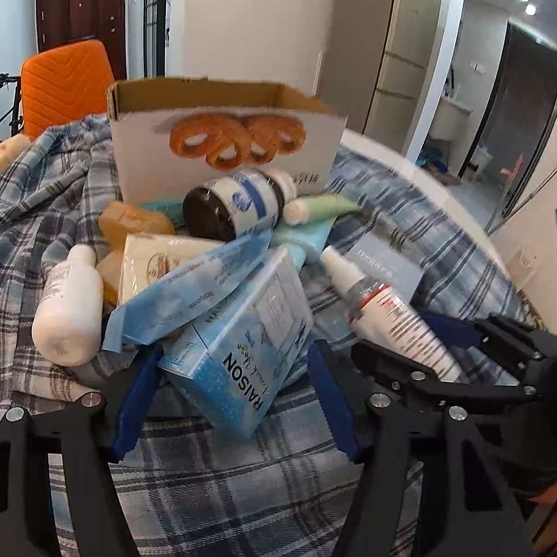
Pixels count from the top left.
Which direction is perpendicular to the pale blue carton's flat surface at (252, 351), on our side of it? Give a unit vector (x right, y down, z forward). [0.85, -0.02, -0.53]
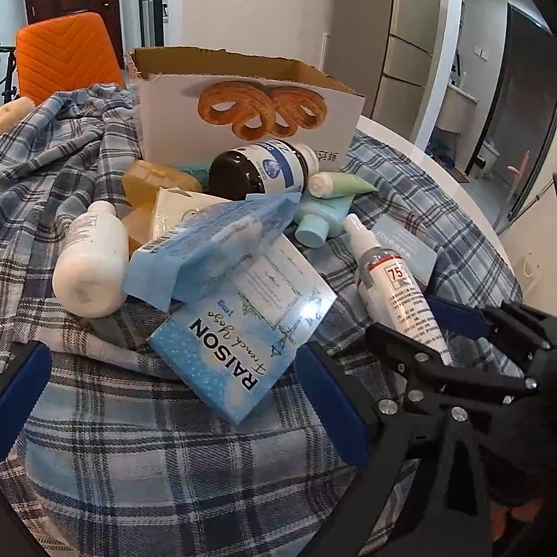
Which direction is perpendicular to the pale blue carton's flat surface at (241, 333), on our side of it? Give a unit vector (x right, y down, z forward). [0.51, -0.27, -0.82]
